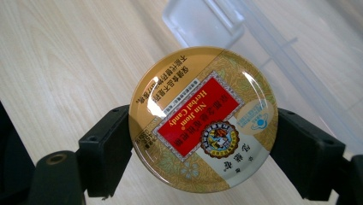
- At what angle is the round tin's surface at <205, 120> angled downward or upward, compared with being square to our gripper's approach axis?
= Up by 17 degrees.
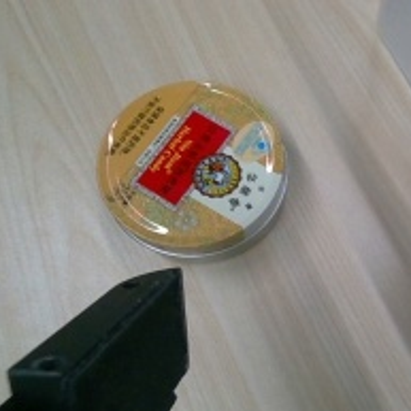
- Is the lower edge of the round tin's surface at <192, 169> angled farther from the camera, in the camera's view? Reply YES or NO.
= NO
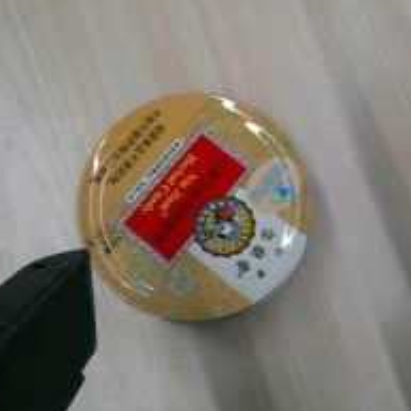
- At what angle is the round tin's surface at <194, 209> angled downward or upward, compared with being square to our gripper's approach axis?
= Up by 28 degrees.
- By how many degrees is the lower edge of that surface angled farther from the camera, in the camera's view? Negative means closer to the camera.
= -14
